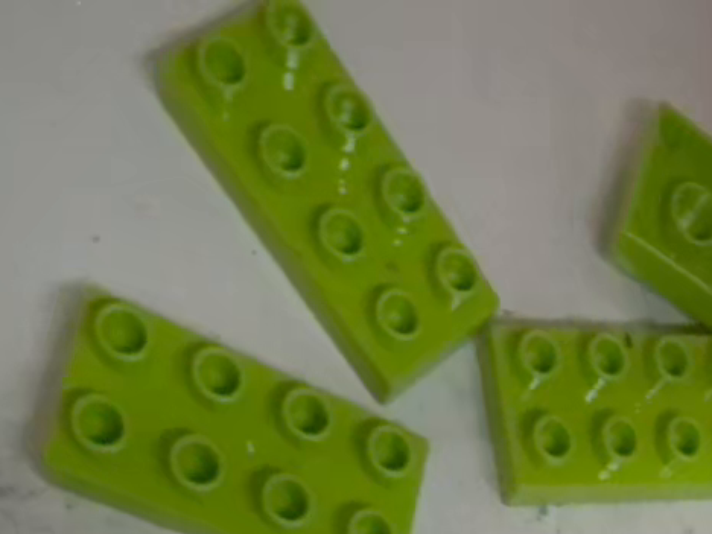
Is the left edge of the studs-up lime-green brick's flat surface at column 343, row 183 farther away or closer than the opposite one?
Closer
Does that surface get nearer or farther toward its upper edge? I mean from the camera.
Farther
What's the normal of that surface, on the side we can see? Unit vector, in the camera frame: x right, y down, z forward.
[0.22, -0.48, -0.85]
